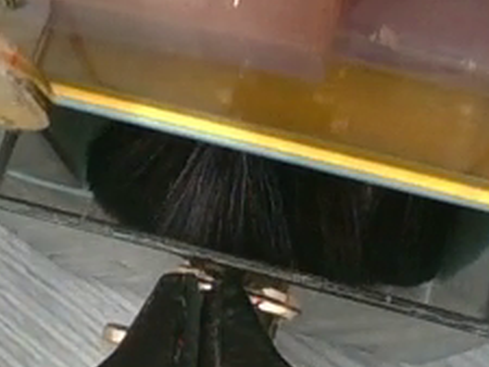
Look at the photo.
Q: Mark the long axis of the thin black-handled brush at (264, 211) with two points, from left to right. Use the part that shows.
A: (84, 162) and (447, 261)
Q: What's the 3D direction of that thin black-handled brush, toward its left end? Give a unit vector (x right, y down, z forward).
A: [-0.96, -0.26, 0.03]
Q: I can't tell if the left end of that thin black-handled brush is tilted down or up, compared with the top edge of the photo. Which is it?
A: Up.
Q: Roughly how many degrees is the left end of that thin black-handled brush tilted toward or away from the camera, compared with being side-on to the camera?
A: 0°.
